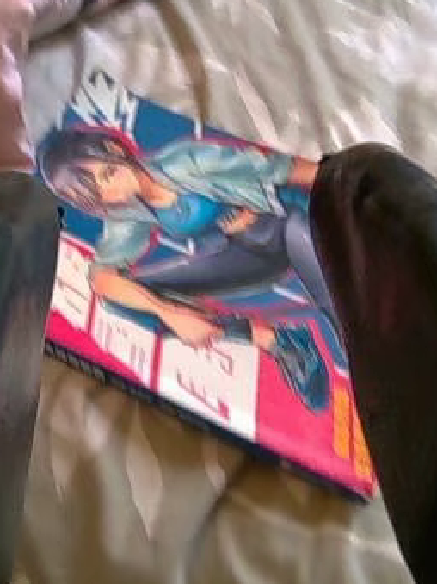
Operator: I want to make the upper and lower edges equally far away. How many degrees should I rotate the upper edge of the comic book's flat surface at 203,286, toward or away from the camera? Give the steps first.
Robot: Normal (right, down, forward): x=0.10, y=-0.52, z=-0.85
Result: Turn it toward the camera by 32 degrees.
